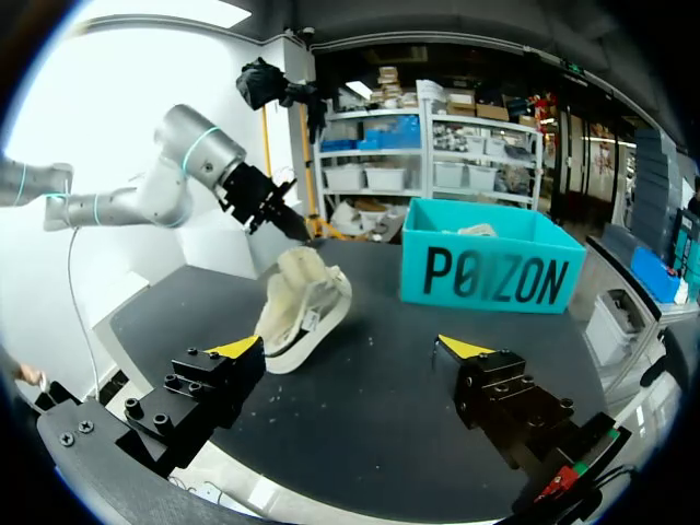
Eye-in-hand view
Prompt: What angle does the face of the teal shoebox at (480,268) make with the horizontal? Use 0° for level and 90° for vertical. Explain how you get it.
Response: Normal (right, down, forward): x=-0.33, y=0.44, z=-0.83
Up: x=-0.07, y=-0.89, z=-0.46
Result: 89 degrees.

